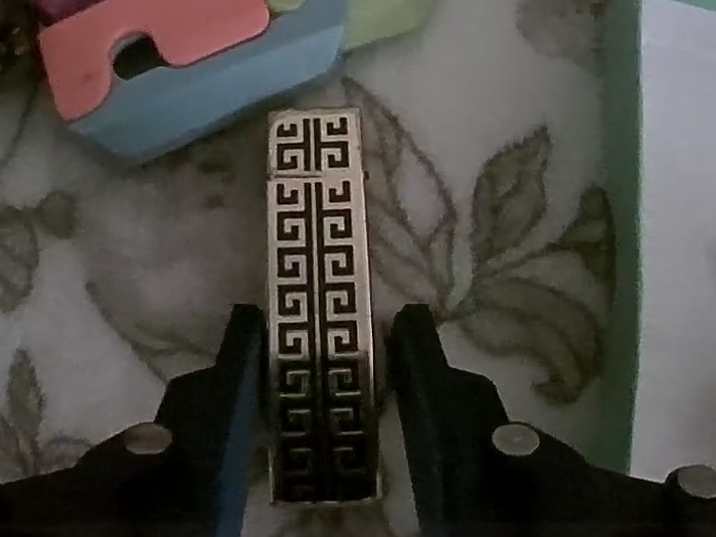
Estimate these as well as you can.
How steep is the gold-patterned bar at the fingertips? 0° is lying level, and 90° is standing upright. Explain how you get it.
Ends: upper (315,109); lower (326,504)
Axis, lower to upper (right, down, forward): x=-0.04, y=-0.98, z=0.20
Up: x=0.03, y=-0.22, z=-0.97
Result: 1 degree

